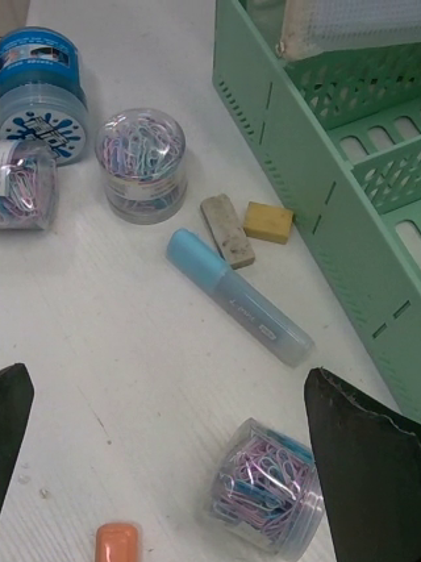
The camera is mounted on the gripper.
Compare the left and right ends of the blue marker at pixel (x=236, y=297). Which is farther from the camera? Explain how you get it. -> Ends: left (x=170, y=237); right (x=303, y=357)
Axis, right to left (right, down, forward): [-0.72, -0.65, 0.24]
Result: Left.
